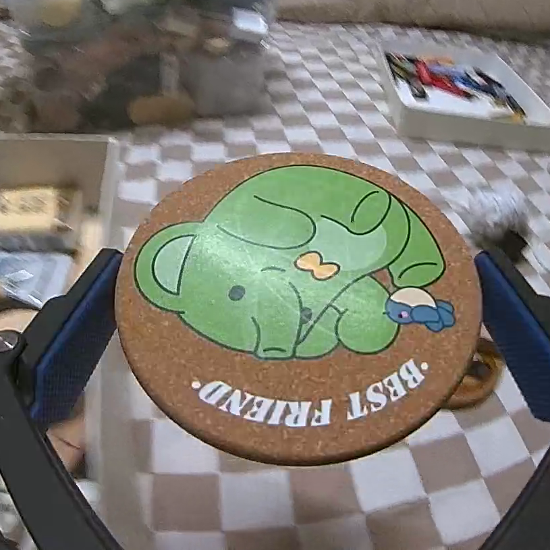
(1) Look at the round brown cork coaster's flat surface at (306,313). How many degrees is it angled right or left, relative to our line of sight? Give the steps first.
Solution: Normal (right, down, forward): [0.00, -0.53, -0.85]
Result: 3 deg right
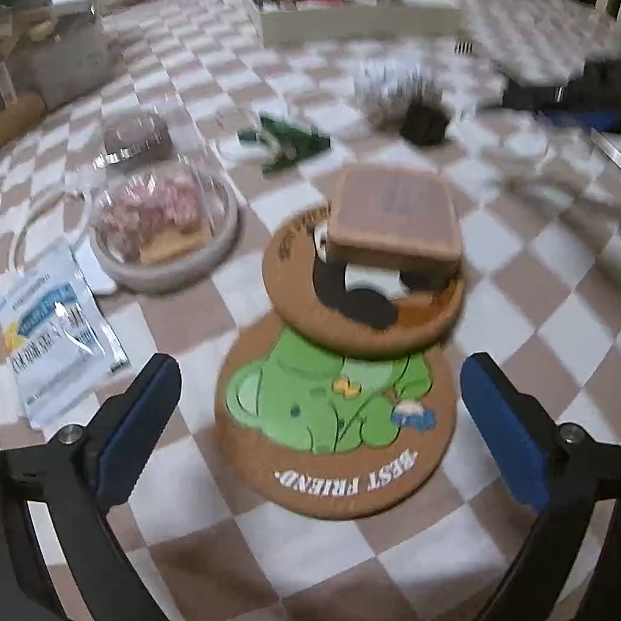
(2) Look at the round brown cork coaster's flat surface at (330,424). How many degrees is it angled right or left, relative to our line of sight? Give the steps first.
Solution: Normal (right, down, forward): [-0.06, -0.51, -0.86]
Result: 1 deg left
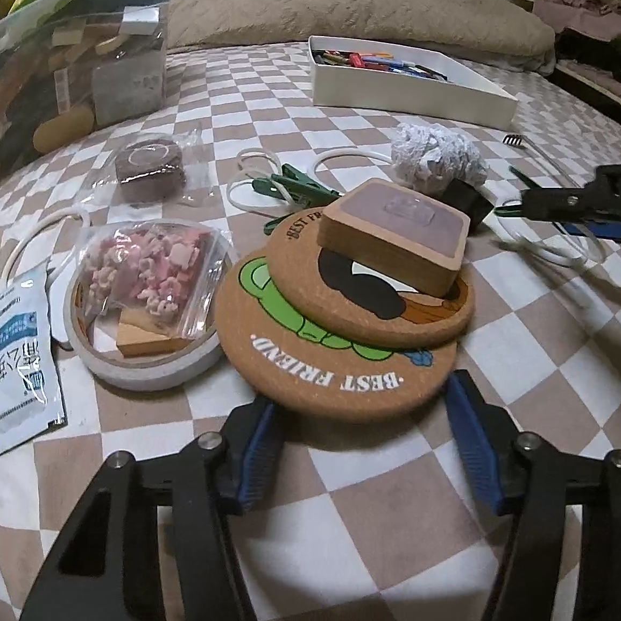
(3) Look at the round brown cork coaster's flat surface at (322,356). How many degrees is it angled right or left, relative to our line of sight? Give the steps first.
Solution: Normal (right, down, forward): [0.14, -0.68, -0.72]
Result: 11 deg right
